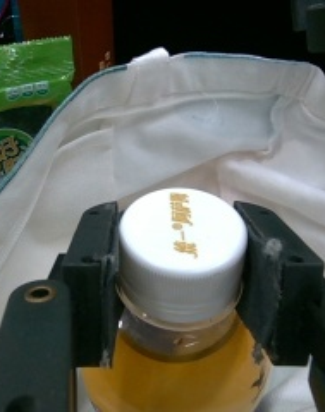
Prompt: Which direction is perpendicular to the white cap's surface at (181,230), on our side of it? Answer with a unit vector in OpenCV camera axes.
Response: [0.04, -0.78, -0.62]

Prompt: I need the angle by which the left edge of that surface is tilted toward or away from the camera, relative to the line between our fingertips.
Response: 1° toward

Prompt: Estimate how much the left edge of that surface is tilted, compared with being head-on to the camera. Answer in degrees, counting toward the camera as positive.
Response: 6

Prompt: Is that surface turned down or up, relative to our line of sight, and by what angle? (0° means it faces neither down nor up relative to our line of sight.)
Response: 48° up

